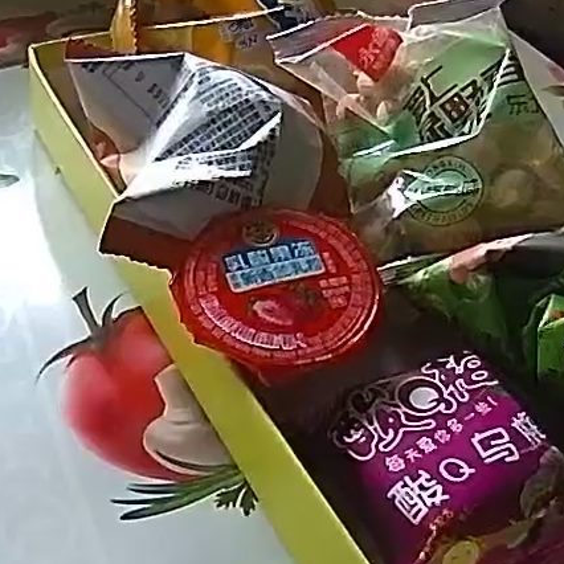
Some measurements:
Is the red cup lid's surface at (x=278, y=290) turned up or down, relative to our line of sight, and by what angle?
37° up.
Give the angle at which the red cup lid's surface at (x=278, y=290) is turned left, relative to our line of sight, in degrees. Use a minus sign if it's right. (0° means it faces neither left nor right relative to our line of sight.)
-6
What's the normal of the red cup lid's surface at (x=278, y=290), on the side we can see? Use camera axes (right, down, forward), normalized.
x=0.09, y=-0.61, z=-0.79
